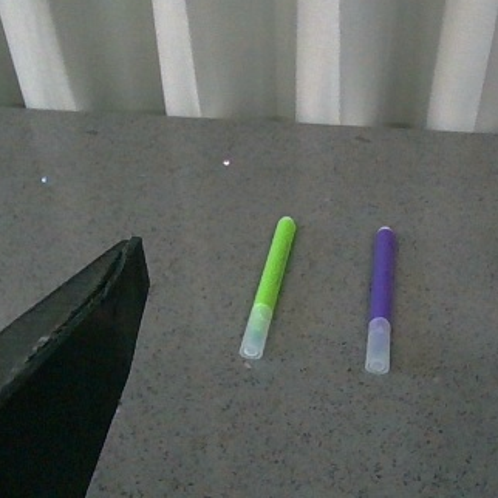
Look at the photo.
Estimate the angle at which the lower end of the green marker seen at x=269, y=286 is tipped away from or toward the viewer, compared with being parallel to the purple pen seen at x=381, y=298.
Away by 3°.
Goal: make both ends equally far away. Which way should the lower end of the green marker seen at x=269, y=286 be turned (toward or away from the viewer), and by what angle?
Turn it away from the viewer by 42°.
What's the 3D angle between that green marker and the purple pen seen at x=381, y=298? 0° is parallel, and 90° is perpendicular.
3°.
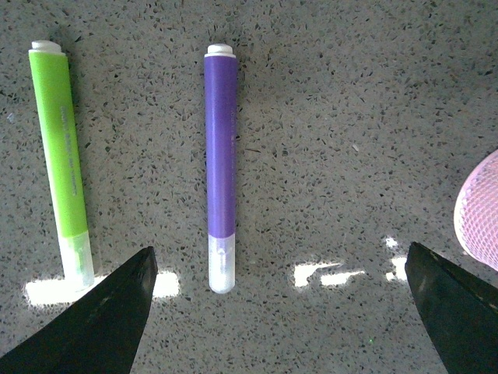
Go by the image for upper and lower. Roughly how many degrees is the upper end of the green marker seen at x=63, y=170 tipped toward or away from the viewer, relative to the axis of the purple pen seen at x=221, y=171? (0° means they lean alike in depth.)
Away by 1°.
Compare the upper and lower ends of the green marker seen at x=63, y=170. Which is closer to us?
Upper.
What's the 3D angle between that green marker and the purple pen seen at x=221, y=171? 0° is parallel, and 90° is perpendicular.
1°.
